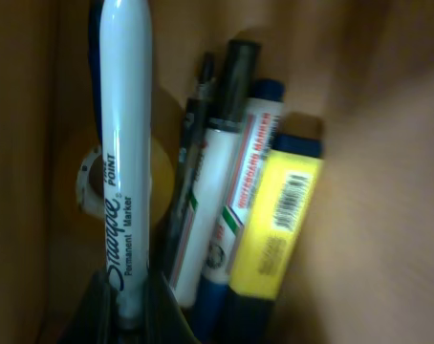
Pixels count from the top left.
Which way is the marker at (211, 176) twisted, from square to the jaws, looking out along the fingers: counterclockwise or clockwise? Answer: Clockwise
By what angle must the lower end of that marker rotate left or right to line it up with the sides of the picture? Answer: Turn it right by 15°
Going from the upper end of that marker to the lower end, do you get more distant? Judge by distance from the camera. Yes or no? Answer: Yes
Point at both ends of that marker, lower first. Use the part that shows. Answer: (177, 305) and (246, 41)
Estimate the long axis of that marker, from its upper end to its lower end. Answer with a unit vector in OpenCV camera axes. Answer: (-0.24, 0.95, 0.21)
